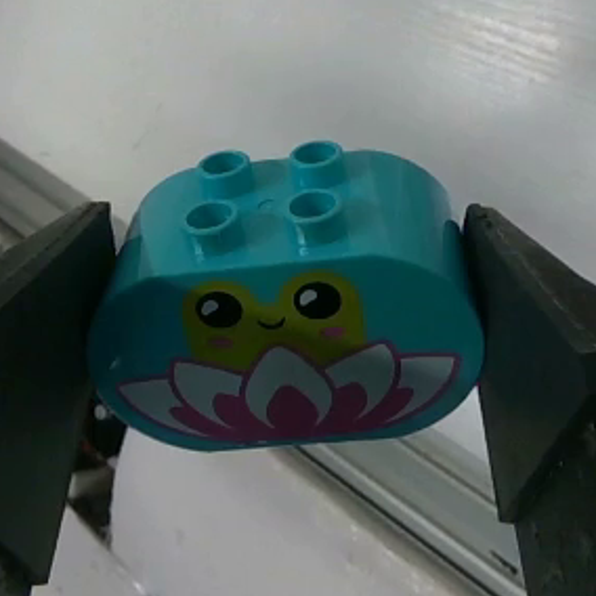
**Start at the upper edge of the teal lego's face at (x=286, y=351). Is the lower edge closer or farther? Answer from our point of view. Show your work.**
Normal (right, down, forward): (-0.03, 0.62, -0.78)
Result: Farther

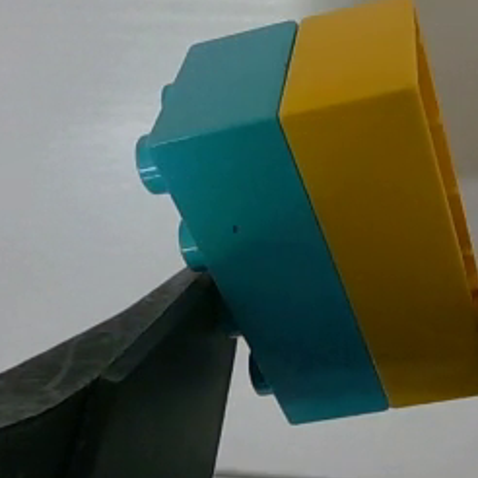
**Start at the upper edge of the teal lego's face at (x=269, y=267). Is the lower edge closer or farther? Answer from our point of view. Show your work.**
Normal (right, down, forward): (-0.17, 0.61, -0.77)
Result: Farther

